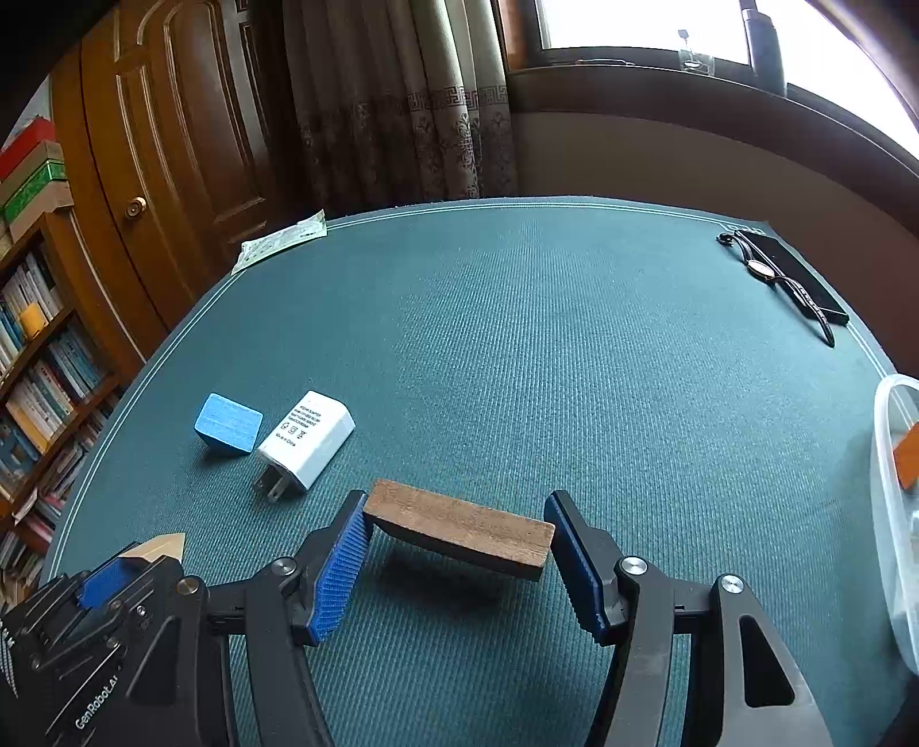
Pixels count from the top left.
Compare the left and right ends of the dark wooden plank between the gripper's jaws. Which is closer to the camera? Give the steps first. Ends: right <548, 555>; left <366, 498>
Axis, left to right (right, down, forward): x=0.92, y=0.16, z=-0.36
Result: right
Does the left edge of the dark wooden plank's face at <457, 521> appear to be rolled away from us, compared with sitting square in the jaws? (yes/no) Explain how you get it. Normal (right, down, forward): x=-0.18, y=-0.67, z=-0.72
Line between the fingertips: x=1.00, y=0.00, z=0.00
Result: yes
